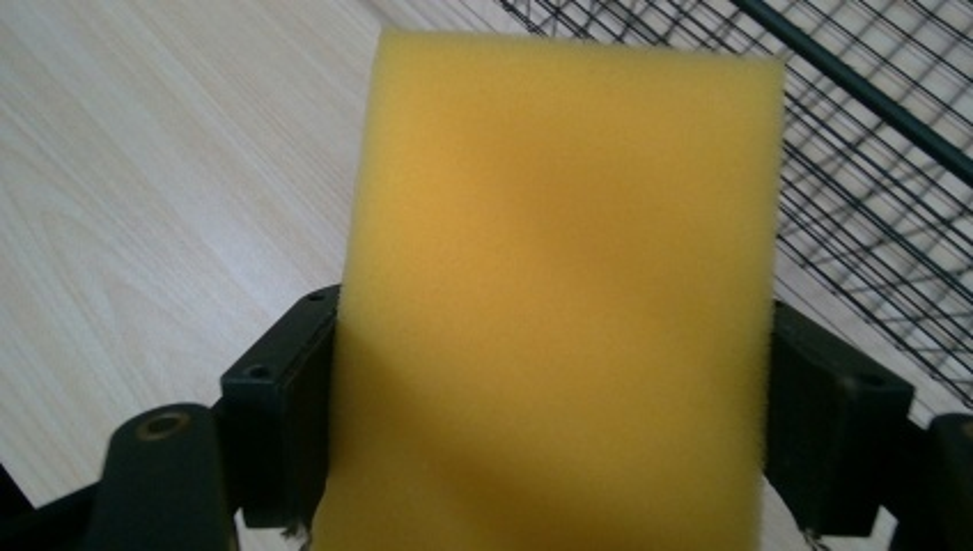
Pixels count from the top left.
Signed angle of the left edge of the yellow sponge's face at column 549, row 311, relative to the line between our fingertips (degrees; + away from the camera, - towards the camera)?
4
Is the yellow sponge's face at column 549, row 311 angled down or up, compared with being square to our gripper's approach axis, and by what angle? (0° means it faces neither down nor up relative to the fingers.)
up by 20 deg
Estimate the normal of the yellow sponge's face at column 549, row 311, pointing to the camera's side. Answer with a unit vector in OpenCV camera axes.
x=-0.07, y=-0.04, z=-1.00
